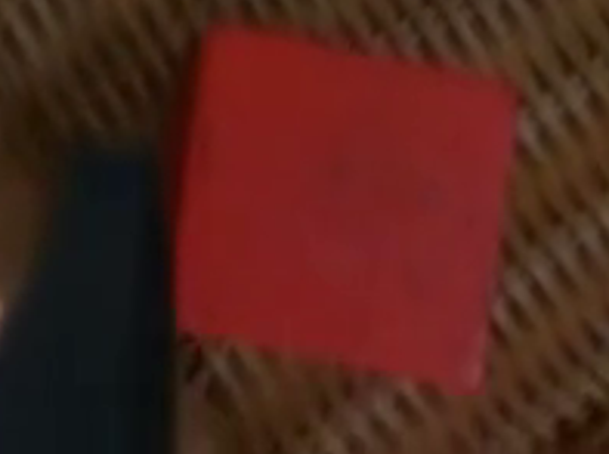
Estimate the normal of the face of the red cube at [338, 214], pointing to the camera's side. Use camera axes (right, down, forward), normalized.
(0.17, 0.00, -0.99)
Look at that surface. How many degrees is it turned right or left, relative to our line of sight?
right by 11°
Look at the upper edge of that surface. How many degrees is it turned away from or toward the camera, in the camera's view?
0°
